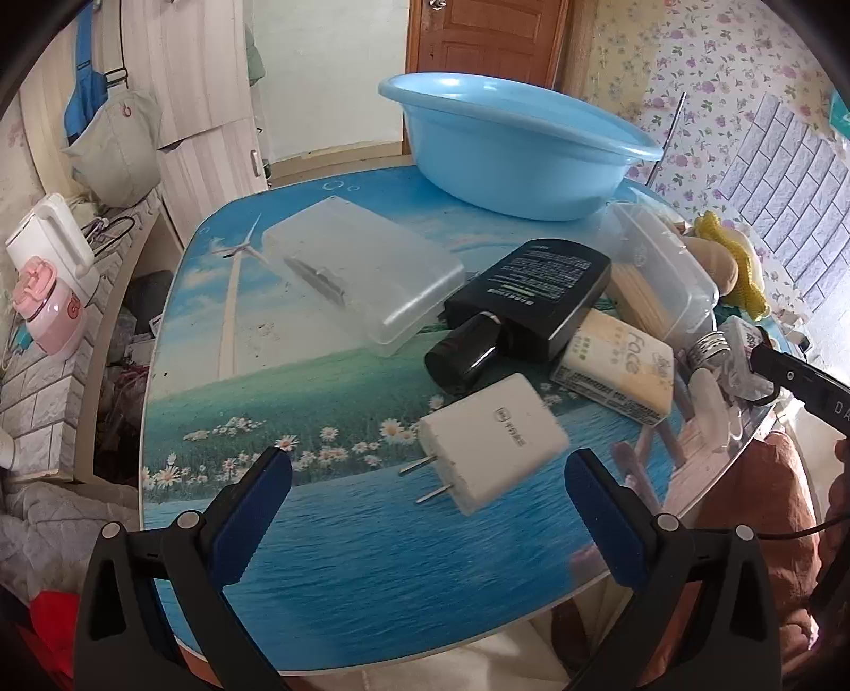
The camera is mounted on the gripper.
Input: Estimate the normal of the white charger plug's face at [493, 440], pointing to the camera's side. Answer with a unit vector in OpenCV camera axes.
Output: x=0.05, y=-0.58, z=-0.81
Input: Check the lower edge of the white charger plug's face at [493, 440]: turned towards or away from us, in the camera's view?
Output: Towards us.
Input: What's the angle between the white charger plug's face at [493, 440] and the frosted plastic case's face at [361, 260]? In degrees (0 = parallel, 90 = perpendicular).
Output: 1°.
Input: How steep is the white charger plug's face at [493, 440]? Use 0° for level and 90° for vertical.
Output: 1°.
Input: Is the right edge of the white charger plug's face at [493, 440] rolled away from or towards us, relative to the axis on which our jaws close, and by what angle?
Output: Away from us by 2°.
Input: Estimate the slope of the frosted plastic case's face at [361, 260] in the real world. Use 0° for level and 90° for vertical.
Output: 2°.
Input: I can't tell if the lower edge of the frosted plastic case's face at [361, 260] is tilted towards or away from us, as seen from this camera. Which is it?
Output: Towards us.
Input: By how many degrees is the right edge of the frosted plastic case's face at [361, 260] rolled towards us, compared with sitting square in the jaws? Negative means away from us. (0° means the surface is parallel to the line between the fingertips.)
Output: -3
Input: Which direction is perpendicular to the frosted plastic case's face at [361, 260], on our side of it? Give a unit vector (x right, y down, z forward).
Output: x=0.06, y=-0.57, z=-0.82
